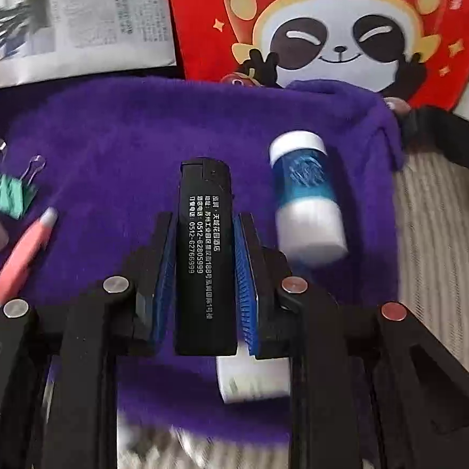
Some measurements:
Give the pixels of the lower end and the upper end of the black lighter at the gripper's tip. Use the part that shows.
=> column 210, row 356 and column 201, row 158
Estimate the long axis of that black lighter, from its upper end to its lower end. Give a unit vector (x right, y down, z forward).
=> x=0.09, y=0.92, z=-0.37
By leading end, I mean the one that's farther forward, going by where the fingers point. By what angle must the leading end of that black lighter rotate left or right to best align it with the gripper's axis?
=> turn it 3° right
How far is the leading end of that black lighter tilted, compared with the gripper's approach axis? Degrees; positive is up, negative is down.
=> 36
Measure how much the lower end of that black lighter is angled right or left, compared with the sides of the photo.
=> 3° right
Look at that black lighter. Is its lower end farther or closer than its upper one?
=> closer
